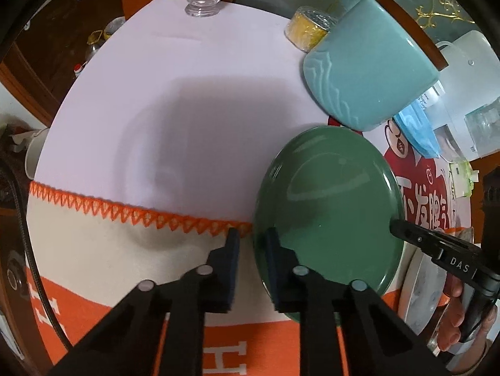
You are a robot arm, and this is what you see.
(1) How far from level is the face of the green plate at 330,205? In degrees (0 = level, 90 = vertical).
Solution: 7°.
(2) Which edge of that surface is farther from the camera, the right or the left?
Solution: Right.
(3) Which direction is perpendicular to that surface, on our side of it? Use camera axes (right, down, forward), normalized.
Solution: x=0.22, y=-0.07, z=-0.97
